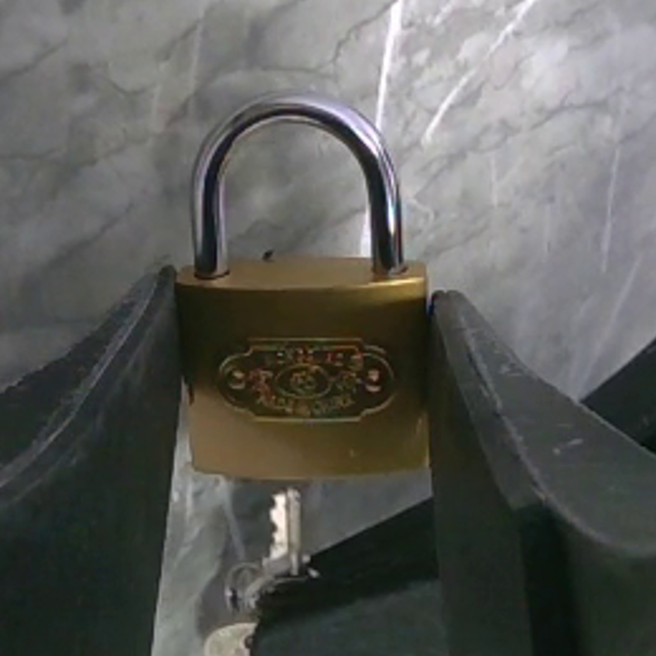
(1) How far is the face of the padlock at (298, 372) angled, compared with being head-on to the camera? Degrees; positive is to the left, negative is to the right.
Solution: 4
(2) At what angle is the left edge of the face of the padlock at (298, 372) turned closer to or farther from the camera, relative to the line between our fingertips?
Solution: 0 deg
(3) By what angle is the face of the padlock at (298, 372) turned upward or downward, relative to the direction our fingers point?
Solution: 30 deg upward
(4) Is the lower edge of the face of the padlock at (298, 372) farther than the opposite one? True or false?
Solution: true
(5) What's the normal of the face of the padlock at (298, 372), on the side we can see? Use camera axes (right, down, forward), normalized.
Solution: [-0.04, 0.48, -0.88]
